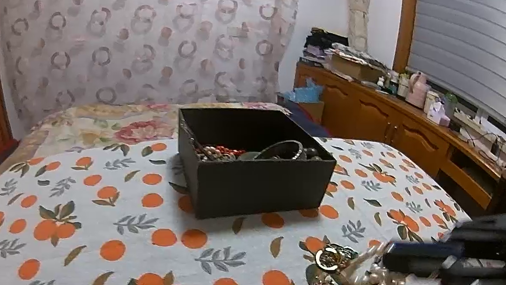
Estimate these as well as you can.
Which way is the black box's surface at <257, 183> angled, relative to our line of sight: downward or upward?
Down.
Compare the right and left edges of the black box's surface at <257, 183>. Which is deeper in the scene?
Right.
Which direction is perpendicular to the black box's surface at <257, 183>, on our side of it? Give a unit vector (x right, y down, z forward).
(0.33, 0.46, -0.83)
